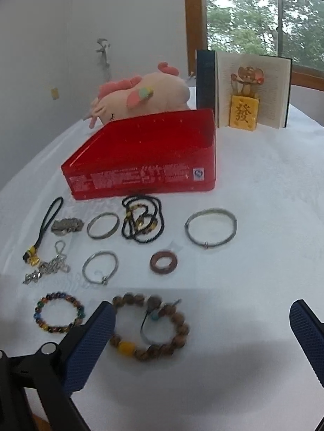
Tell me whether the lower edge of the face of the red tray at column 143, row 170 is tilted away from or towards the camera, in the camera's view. Away.
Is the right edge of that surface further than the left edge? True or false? False.
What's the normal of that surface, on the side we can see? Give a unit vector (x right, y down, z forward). (-0.17, 0.65, -0.74)
